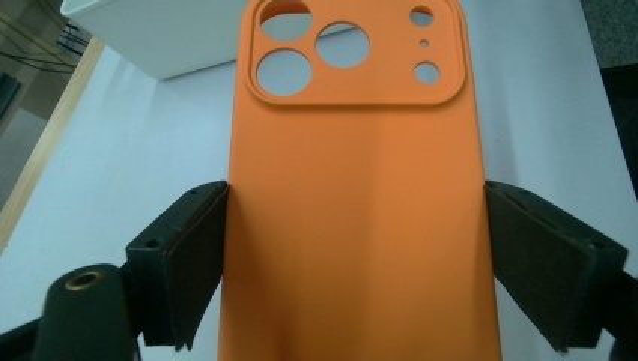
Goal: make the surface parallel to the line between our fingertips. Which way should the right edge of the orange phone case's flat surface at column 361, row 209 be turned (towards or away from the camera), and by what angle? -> Turn it away from the camera by 2 degrees
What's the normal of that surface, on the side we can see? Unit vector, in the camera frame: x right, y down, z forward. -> (-0.04, -0.21, -0.98)
